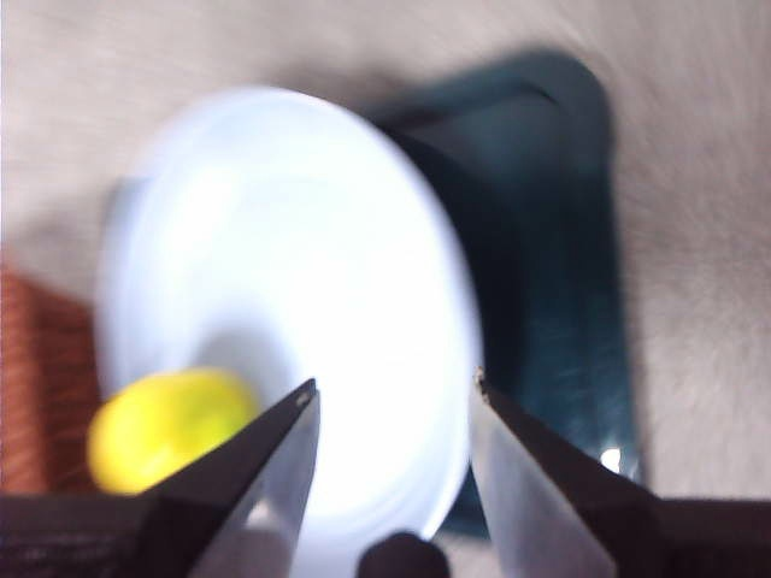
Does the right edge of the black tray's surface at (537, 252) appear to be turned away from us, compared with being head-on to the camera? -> No
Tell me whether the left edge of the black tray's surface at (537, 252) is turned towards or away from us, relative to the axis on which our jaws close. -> Away
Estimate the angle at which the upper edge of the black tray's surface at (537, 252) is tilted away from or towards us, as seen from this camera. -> 0°
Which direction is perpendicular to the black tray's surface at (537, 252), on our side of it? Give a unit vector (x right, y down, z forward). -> x=-0.58, y=0.06, z=-0.81
